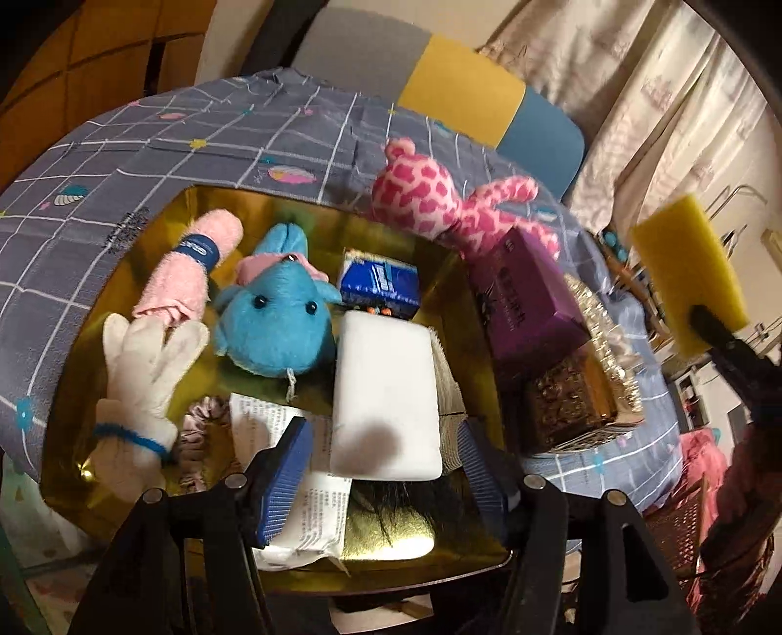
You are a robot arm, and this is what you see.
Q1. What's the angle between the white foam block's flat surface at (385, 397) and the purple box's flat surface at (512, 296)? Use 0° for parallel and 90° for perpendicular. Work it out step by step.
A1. Normal (right, down, forward): x=0.37, y=-0.51, z=-0.77
Other normal: x=-0.88, y=-0.28, z=-0.38
Result: 84°

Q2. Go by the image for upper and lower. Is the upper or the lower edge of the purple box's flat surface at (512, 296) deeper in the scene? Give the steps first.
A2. Normal (right, down, forward): x=-0.88, y=-0.28, z=-0.38
Result: the upper edge

